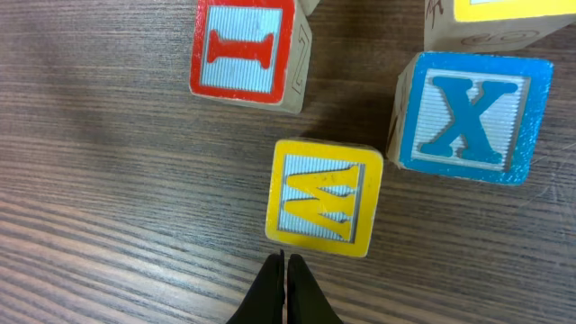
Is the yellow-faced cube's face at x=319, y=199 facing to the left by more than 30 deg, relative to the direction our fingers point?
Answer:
No.
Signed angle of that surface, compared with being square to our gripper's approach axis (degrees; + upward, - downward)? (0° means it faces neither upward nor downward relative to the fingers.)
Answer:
18
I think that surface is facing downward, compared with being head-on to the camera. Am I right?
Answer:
Yes.
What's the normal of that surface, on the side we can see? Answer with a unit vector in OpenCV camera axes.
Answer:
(-0.23, 0.11, -0.97)
